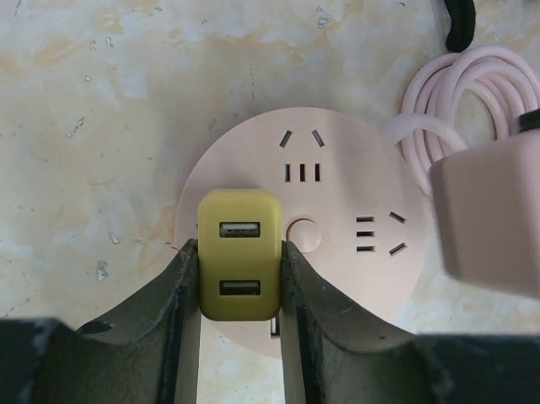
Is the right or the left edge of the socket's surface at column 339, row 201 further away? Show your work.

Normal (right, down, forward): x=0.15, y=0.05, z=-0.99
Result: right

